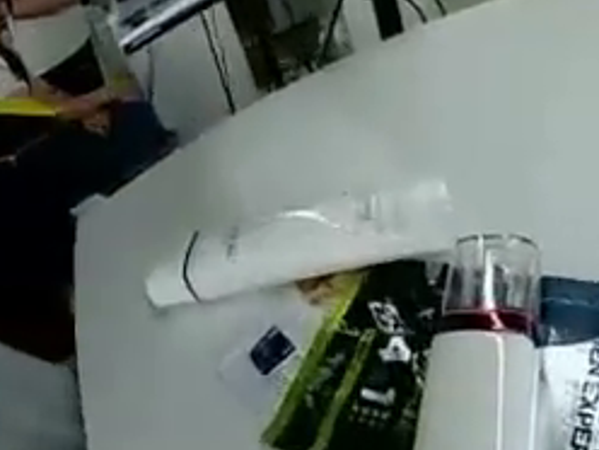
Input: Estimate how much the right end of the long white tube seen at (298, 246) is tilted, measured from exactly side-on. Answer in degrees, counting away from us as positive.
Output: -16
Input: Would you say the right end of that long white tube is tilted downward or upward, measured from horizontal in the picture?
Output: Up
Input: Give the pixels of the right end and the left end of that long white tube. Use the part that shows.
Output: (455, 211) and (144, 286)
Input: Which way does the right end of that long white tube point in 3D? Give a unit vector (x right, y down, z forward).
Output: [0.95, -0.21, -0.24]
